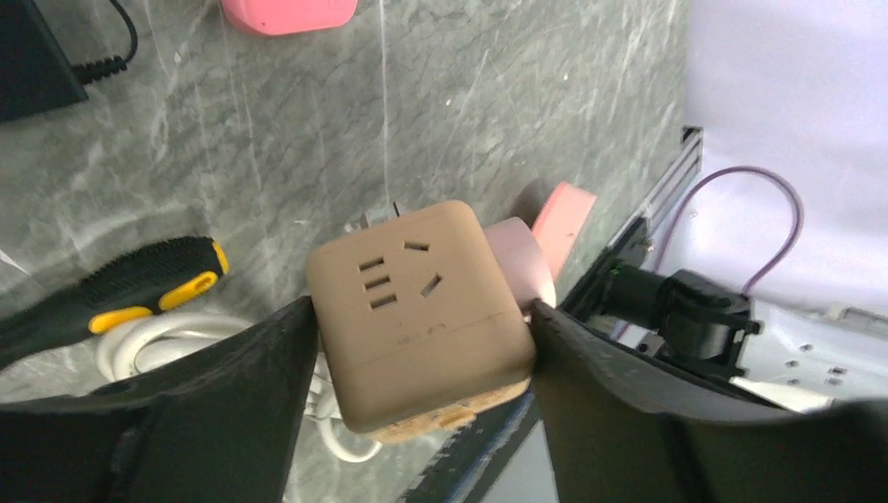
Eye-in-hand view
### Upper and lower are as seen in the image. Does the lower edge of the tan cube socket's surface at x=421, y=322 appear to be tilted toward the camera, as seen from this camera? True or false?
True

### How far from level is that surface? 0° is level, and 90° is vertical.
63°

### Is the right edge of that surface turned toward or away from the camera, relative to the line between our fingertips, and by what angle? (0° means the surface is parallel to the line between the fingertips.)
2° toward the camera

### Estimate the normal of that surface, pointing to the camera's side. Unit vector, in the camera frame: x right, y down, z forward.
(-0.04, -0.42, -0.90)

